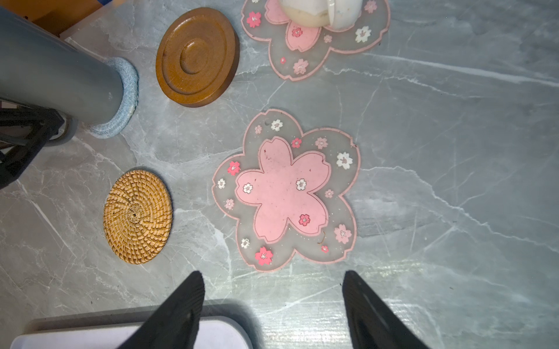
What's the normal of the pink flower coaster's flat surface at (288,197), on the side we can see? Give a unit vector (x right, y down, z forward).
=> [-0.25, -0.06, -0.97]
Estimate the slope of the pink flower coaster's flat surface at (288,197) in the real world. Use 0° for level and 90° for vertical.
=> 0 degrees
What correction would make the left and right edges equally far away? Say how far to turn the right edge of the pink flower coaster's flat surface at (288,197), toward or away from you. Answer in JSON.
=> {"turn": "away", "degrees": 12}
